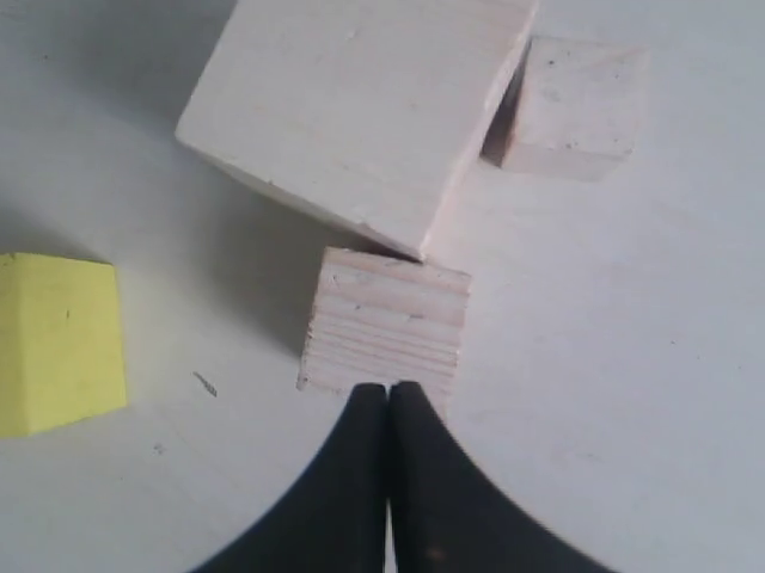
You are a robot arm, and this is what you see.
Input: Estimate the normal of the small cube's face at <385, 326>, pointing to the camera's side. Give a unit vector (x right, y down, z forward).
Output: x=-0.11, y=-0.06, z=-0.99
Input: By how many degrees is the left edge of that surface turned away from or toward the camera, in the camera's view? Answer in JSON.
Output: {"direction": "away", "degrees": 6}
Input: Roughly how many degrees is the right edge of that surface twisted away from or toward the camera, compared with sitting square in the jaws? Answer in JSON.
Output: {"direction": "toward", "degrees": 8}
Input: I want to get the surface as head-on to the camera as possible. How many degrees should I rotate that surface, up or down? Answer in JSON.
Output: {"turn": "none", "degrees": 0}
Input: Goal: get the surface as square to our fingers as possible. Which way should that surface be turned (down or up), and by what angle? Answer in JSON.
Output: {"turn": "down", "degrees": 26}
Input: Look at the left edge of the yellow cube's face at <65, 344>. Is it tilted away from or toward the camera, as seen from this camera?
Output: toward
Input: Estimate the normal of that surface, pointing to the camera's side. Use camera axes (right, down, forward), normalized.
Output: x=0.98, y=-0.15, z=-0.10
